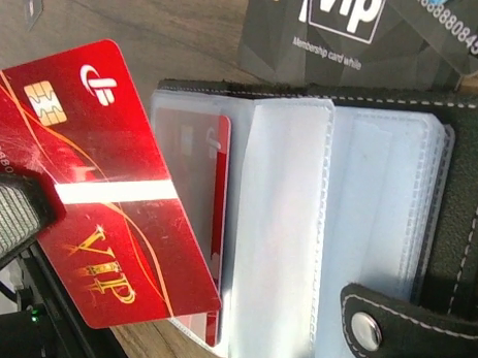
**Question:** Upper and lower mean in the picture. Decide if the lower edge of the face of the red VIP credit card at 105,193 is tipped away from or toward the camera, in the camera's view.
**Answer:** Away.

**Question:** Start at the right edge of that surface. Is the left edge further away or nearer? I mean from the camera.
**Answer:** Further away.

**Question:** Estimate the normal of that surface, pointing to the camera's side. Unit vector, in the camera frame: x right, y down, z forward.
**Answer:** (-0.23, 0.25, -0.94)

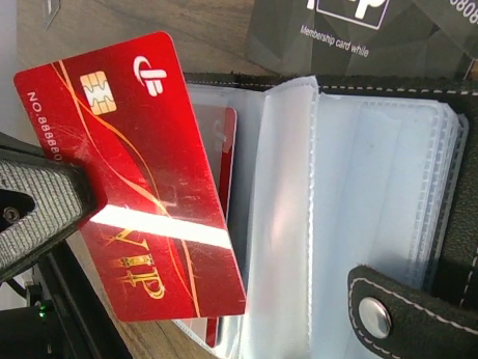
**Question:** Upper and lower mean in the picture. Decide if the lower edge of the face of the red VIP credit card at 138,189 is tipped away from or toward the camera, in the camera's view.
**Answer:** Away.

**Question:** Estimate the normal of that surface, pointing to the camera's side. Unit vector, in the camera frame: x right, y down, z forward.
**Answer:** (-0.34, 0.21, -0.92)

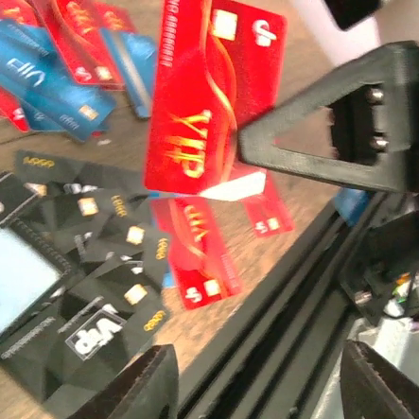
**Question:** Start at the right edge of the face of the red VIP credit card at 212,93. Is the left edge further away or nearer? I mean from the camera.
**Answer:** Nearer.

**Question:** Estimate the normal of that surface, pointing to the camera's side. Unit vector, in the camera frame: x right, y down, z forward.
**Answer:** (0.18, 0.12, -0.98)

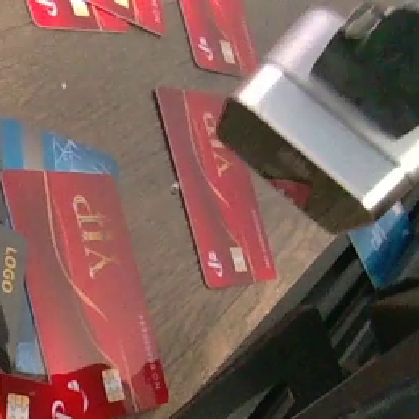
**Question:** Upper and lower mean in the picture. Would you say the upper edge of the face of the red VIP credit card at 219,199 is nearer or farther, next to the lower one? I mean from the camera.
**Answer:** Farther.

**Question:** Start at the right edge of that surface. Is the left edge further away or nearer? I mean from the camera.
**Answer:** Nearer.

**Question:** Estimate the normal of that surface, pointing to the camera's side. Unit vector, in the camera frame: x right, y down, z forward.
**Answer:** (0.79, -0.35, -0.51)

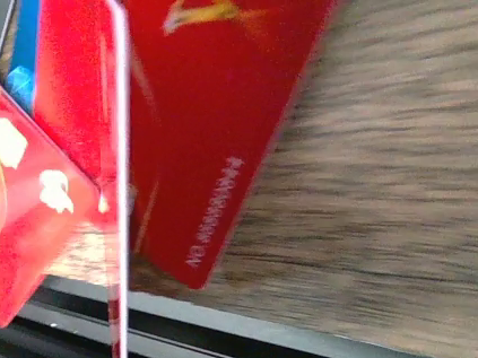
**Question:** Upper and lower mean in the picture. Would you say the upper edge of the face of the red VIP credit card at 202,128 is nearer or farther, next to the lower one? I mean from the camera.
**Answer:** Nearer.

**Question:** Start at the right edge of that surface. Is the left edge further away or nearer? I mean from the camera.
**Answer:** Further away.

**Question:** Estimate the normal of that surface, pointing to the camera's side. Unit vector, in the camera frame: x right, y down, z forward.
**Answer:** (-0.30, 0.28, -0.91)

